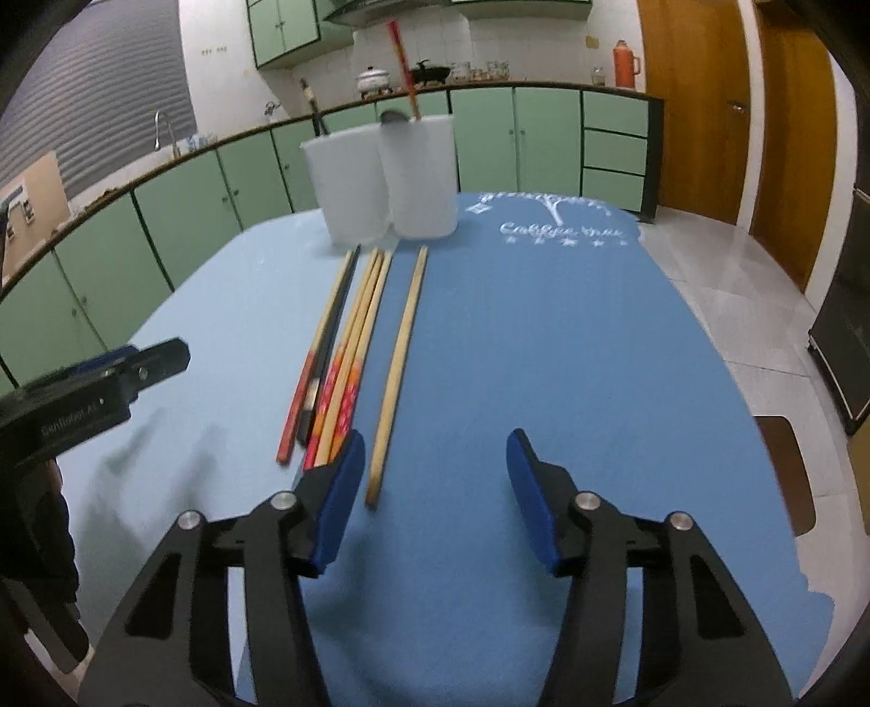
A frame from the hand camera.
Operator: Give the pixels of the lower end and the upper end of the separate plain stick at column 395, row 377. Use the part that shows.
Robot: column 369, row 509 and column 424, row 246
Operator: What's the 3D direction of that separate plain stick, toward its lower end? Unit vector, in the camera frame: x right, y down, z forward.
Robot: [-0.07, 0.68, -0.73]
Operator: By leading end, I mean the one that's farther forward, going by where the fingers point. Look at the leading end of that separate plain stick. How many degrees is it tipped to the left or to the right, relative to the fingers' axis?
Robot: To the right by 5°
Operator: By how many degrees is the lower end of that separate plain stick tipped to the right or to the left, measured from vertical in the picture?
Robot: To the left by 12°
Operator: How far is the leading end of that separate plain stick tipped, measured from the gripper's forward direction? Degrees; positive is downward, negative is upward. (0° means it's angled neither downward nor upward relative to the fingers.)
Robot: -29
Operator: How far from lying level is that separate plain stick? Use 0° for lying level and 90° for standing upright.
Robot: 0°
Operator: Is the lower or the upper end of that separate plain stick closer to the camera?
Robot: The lower end
